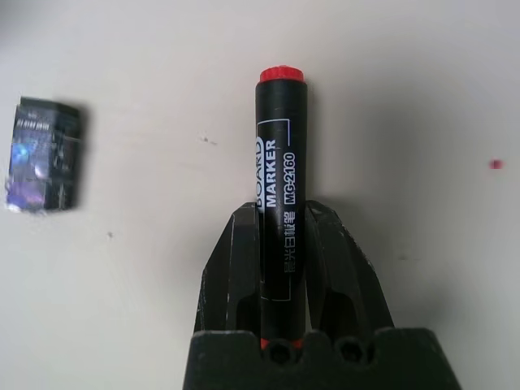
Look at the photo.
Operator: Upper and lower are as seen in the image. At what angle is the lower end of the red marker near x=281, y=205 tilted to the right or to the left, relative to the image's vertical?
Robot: 0 degrees.
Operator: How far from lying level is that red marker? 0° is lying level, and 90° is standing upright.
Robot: 2 degrees.
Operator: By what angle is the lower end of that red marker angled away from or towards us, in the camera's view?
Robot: Away from us by 6 degrees.
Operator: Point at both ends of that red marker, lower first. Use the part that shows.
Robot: x=282, y=348 and x=280, y=66
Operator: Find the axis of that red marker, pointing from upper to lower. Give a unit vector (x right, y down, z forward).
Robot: x=0.01, y=1.00, z=0.05
